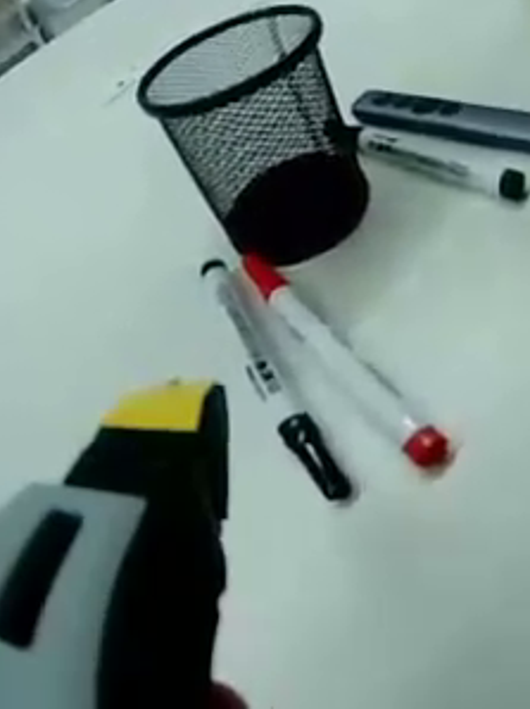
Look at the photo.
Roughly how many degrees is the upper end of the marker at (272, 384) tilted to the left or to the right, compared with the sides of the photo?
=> to the left by 28°
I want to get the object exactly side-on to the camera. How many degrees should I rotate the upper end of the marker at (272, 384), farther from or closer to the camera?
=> turn it closer to the camera by 37°
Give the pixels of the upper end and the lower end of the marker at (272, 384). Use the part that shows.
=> (213, 259) and (342, 502)
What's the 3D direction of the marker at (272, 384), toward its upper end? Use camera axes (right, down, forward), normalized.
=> [-0.35, -0.72, 0.60]
